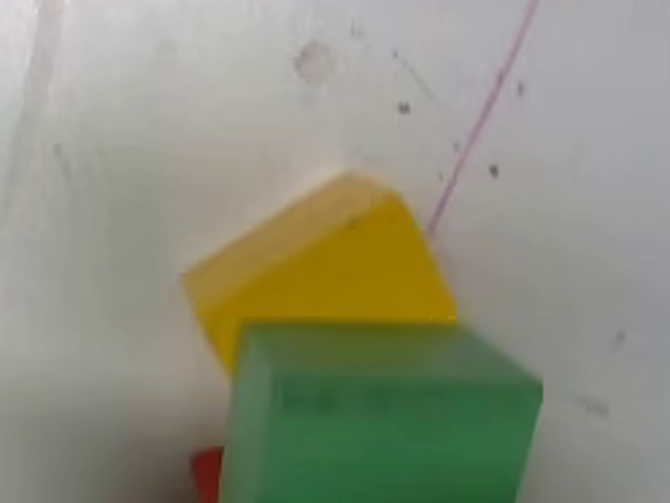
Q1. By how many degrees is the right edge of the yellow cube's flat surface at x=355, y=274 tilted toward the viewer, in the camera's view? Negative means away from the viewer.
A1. -12

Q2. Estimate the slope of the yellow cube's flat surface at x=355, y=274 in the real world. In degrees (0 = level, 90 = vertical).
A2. 1°

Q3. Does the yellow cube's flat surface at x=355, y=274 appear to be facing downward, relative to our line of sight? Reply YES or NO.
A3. YES

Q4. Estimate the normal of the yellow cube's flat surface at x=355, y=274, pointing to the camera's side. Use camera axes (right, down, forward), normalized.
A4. [0.19, 0.16, -0.97]

